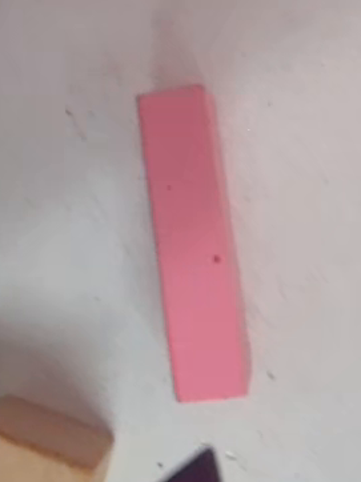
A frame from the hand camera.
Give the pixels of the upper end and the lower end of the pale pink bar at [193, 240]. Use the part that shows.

[171, 88] and [215, 399]

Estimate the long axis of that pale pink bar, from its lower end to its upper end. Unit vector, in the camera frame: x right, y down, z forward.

[-0.14, -0.99, -0.03]

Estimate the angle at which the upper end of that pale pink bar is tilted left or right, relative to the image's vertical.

8 degrees left

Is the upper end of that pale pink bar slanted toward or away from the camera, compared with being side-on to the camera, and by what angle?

2 degrees toward

